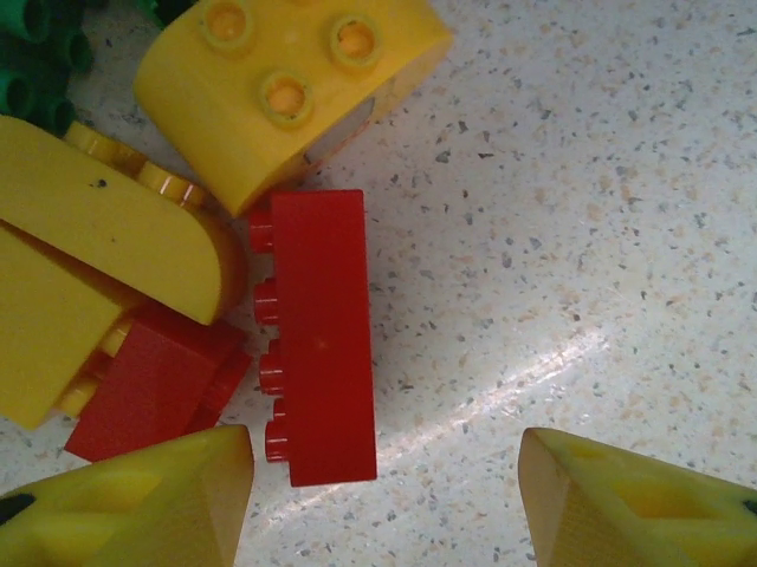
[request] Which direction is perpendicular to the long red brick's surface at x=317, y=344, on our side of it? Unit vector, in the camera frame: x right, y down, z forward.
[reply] [0.07, 0.09, -0.99]
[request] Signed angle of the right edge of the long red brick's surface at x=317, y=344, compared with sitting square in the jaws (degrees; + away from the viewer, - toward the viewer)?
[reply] 5
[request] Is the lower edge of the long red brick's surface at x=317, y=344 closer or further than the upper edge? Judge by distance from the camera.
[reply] Further
